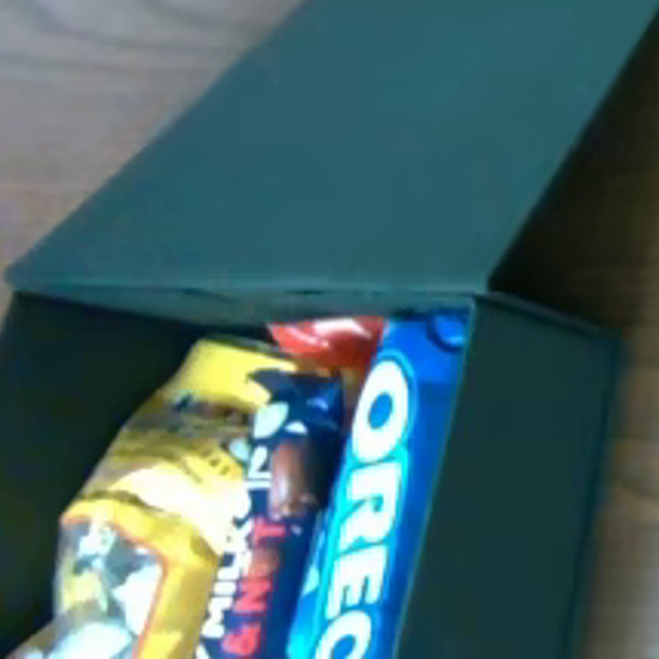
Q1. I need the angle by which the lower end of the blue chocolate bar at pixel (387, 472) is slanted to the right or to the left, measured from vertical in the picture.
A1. Left by 14 degrees

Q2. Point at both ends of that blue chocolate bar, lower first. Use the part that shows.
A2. (340, 658) and (429, 309)

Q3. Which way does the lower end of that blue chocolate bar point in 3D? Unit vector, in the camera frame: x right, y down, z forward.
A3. (-0.20, 0.96, -0.21)

